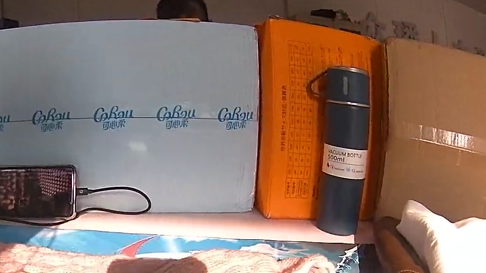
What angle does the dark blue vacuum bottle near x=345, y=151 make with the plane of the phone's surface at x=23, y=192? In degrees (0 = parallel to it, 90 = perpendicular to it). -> 18°
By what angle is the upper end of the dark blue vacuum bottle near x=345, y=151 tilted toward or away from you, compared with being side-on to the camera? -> toward by 6°
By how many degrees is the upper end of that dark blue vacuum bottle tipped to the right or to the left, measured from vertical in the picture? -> right by 4°
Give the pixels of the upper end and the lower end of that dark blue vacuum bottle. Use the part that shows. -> x=346, y=67 and x=336, y=234
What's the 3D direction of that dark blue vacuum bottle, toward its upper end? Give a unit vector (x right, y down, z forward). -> [0.03, -0.99, -0.10]
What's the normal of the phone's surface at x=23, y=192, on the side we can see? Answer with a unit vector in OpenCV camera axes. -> [0.25, -0.22, -0.94]
